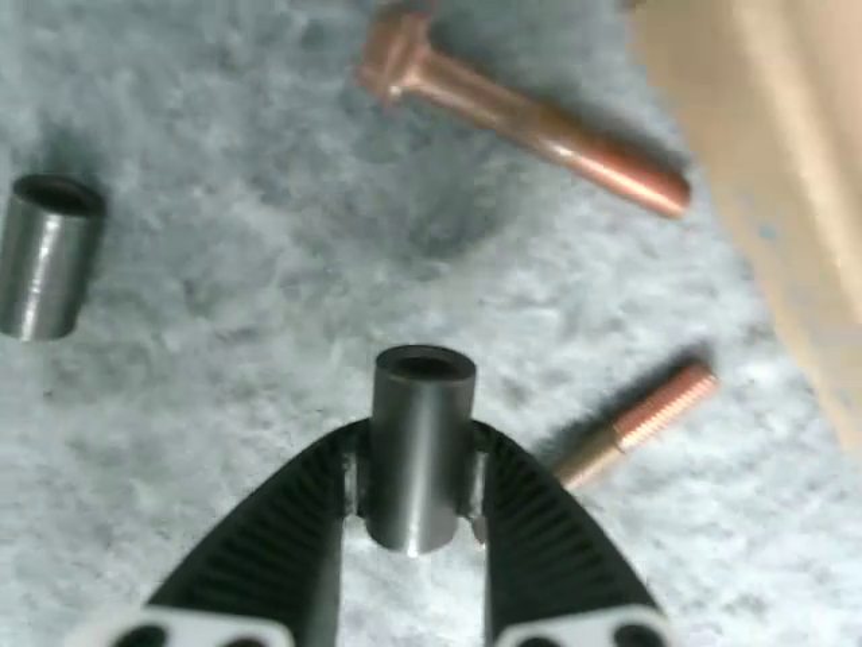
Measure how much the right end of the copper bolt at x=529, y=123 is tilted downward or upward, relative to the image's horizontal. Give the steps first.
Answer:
Ends: right x=689, y=203; left x=367, y=40
Result: down by 27°
